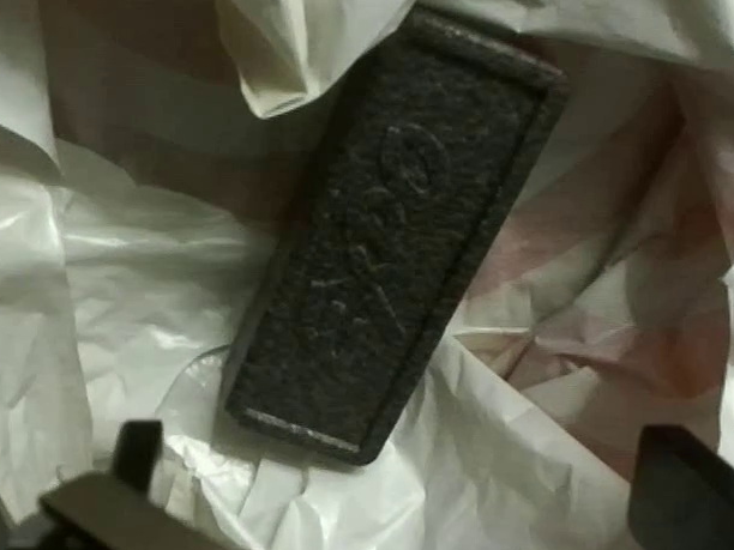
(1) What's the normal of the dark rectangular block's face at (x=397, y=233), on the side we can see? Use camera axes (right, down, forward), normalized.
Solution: x=0.01, y=0.50, z=-0.86
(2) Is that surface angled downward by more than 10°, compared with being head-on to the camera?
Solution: Yes.
